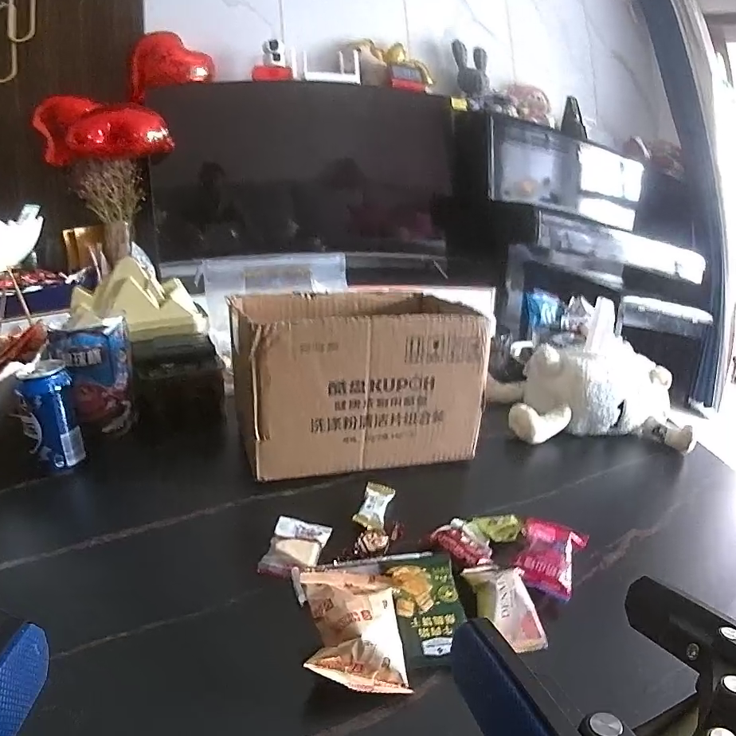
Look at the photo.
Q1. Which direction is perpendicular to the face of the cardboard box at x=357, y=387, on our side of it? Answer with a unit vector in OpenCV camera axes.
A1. x=0.33, y=0.32, z=-0.89

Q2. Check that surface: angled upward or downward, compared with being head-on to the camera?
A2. down

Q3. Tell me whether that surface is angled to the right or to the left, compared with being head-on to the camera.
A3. right

